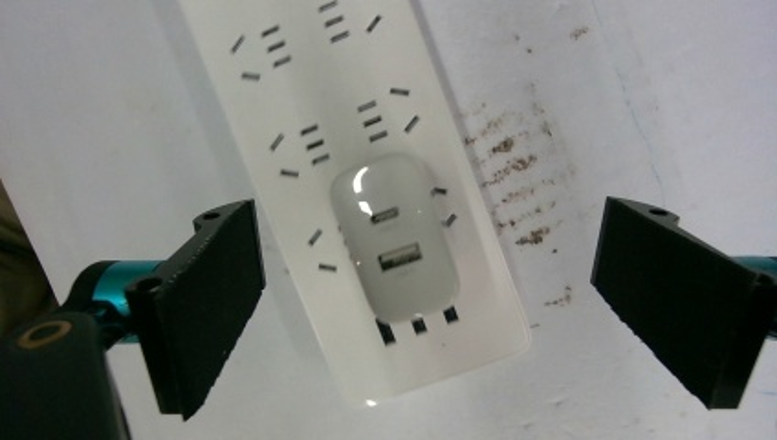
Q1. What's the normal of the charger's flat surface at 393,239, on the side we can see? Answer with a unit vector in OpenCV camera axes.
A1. [-0.05, 0.11, -0.99]

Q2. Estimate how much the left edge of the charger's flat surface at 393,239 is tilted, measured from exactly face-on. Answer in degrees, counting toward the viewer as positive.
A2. -2

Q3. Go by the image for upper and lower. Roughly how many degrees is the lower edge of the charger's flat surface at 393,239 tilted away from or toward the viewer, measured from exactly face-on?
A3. Away from the viewer by 9 degrees

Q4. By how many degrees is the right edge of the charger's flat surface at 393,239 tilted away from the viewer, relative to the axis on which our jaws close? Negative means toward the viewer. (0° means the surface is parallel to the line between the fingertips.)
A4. -4

